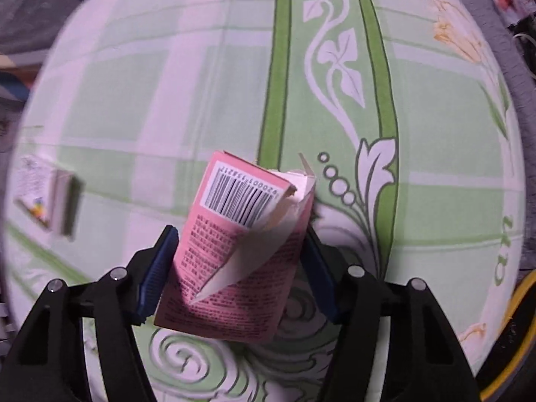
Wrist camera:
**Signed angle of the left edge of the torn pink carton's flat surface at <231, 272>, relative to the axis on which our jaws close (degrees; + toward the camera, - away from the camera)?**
8

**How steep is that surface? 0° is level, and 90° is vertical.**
26°

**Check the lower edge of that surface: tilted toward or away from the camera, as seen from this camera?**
away from the camera

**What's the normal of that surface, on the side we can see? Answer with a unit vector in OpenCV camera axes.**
[0.27, 0.24, -0.93]

